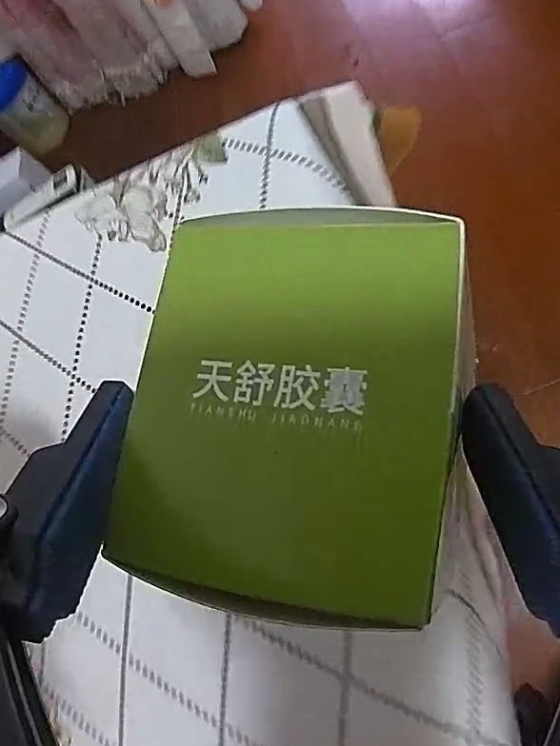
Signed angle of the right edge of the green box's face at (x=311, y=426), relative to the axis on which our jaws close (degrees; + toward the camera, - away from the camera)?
15
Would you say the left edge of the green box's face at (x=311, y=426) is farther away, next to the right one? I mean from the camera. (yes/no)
Yes
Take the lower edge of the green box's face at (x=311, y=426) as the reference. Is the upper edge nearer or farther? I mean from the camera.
Farther
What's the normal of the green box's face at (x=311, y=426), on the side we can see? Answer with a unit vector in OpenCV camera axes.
x=-0.28, y=-0.32, z=-0.90
